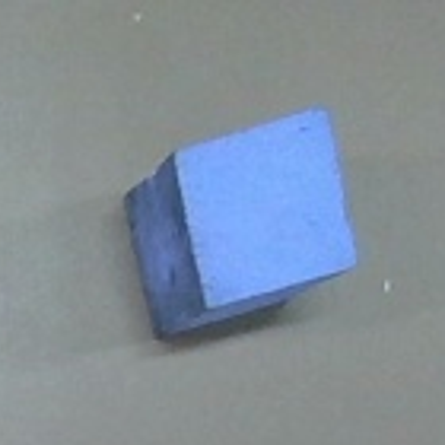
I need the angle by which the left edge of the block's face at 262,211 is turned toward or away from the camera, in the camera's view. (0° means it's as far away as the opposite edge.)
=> toward the camera by 20°
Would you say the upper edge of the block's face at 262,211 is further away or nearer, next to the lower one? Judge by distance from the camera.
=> further away
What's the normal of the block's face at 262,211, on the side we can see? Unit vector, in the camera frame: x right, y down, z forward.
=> x=0.31, y=-0.18, z=-0.93
